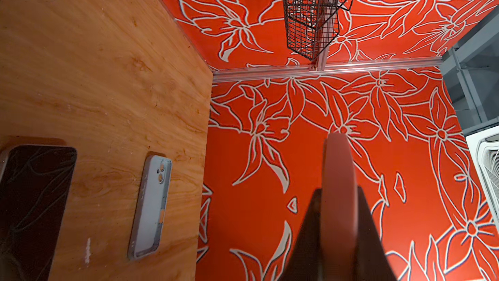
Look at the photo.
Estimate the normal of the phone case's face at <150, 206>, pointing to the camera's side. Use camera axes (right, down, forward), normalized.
x=0.99, y=-0.06, z=-0.16
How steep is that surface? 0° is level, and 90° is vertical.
1°.
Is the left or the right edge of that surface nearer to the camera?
The left edge.
